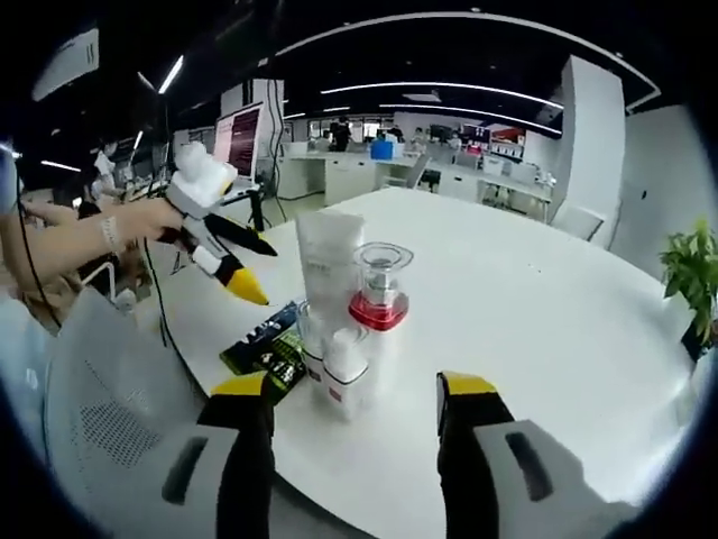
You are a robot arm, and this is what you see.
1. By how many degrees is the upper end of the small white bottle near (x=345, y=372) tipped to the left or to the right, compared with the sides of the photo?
To the left by 3 deg
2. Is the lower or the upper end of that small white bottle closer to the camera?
The upper end
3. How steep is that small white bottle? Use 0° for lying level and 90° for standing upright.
83 deg
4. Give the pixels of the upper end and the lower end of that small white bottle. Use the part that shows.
(x=343, y=326) and (x=347, y=419)
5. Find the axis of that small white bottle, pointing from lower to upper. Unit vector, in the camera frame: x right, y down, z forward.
(0.01, -0.91, -0.42)
